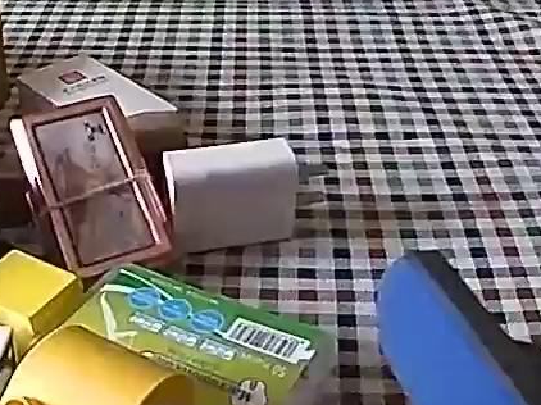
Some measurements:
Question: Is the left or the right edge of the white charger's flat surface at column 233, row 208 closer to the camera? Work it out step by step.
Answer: Normal (right, down, forward): [0.31, 0.51, -0.80]
Result: the left edge

